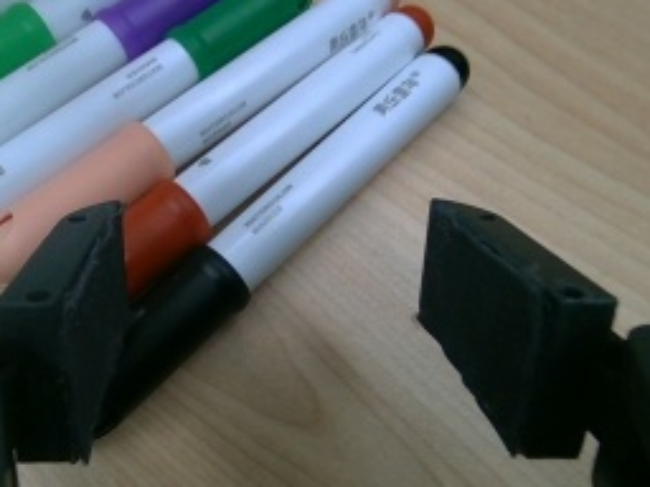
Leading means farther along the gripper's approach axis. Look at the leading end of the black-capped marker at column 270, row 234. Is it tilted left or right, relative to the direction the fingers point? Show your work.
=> Ends: right column 458, row 51; left column 84, row 414
Axis, left to right (right, down, forward): [0.64, -0.67, 0.38]
Fingers: [-0.17, -0.38, 0.91]
Result: Right
